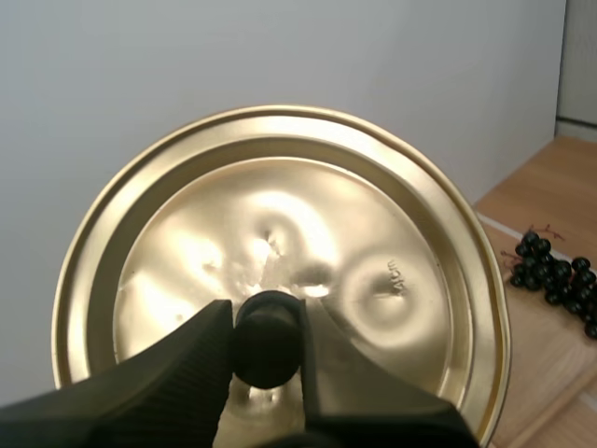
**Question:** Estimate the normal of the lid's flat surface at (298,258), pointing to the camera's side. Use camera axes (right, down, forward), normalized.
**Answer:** x=-0.12, y=-0.10, z=-0.99

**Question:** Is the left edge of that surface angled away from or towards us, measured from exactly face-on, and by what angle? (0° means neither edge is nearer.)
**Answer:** Away from us by 7°.

